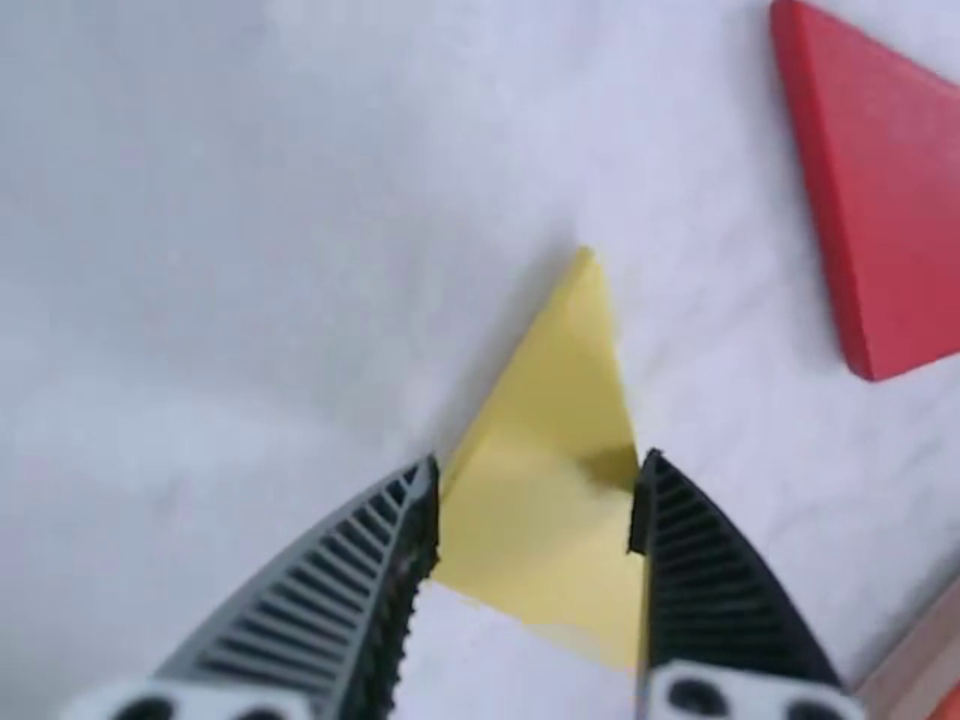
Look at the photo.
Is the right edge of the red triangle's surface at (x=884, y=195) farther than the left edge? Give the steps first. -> Normal (right, down, forward): [0.08, 0.24, -0.97]
Result: yes
